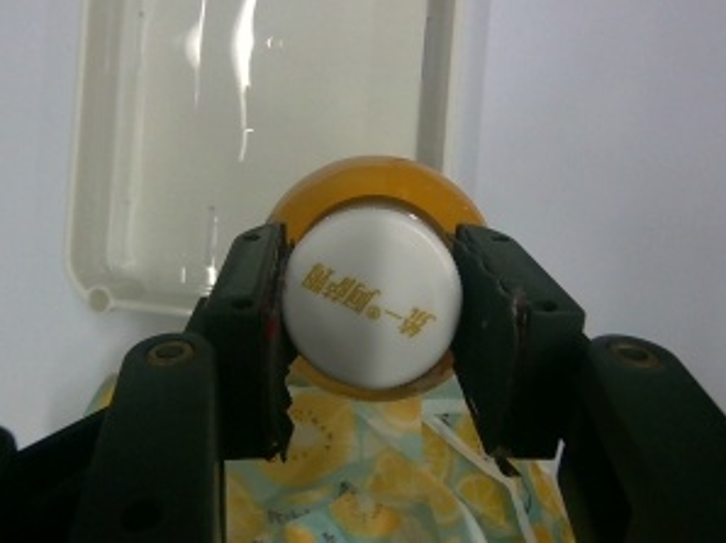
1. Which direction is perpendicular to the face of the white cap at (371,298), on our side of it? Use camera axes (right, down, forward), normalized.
[-0.01, 0.15, -0.99]
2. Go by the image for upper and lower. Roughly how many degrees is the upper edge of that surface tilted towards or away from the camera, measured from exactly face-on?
towards the camera by 12°
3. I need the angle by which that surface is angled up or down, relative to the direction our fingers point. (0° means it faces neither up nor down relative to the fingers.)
up by 11°
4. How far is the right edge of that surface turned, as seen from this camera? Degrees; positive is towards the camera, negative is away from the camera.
0
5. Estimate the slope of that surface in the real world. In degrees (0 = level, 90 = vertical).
6°
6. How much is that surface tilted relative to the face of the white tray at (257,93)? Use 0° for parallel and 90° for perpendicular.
6°
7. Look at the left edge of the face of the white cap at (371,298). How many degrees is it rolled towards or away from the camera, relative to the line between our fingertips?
away from the camera by 5°
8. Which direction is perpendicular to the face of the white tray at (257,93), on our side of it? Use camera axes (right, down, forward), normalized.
[-0.05, 0.05, -1.00]
